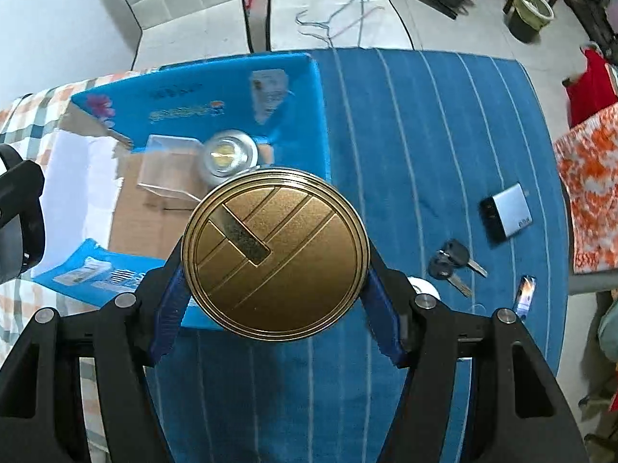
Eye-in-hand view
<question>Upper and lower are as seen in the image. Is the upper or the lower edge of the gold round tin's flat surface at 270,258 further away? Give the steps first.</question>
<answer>Normal (right, down, forward): [0.10, 0.13, -0.99]
Result: the lower edge</answer>
